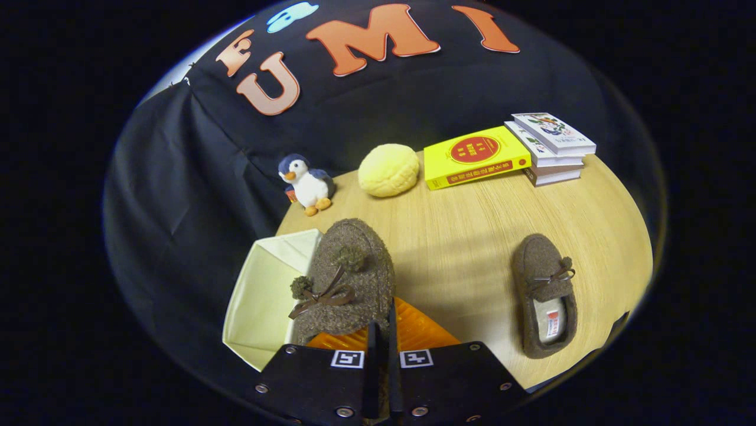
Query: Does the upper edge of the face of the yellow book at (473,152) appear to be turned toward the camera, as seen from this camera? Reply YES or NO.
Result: NO
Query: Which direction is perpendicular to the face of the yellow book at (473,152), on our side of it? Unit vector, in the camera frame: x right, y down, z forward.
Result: (-0.55, -0.58, -0.61)
